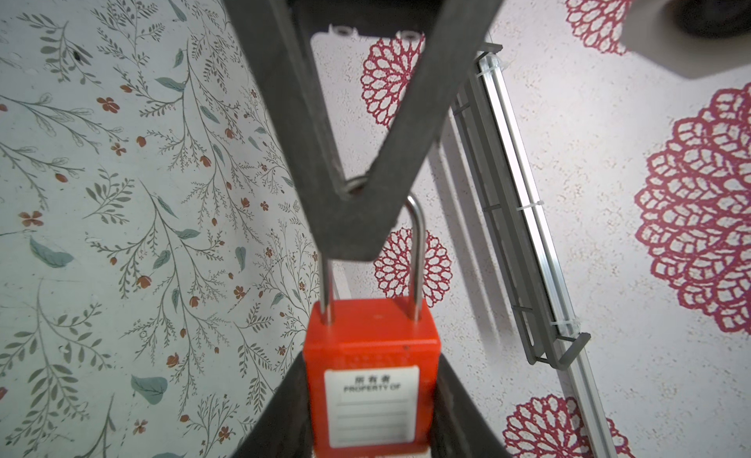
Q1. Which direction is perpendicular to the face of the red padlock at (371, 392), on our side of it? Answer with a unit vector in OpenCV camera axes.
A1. [0.07, 0.35, -0.93]

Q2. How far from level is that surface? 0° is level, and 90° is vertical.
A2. 75°.

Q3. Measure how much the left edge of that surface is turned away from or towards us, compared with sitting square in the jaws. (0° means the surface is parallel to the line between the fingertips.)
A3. Towards by 3°.

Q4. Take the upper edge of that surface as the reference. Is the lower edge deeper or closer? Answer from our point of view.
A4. Deeper.

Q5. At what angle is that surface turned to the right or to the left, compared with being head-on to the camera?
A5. Right by 5°.

